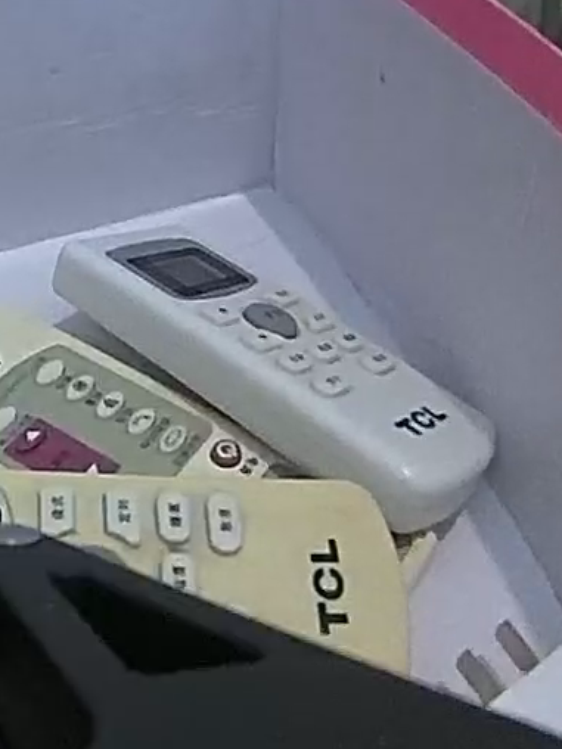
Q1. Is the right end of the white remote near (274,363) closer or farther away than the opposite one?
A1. closer

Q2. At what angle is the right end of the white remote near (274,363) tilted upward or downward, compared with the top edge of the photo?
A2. 31° down

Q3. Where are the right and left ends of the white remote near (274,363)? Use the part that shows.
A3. (475,488) and (66,241)

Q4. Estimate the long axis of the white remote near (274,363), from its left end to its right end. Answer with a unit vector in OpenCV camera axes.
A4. (0.82, 0.47, -0.32)

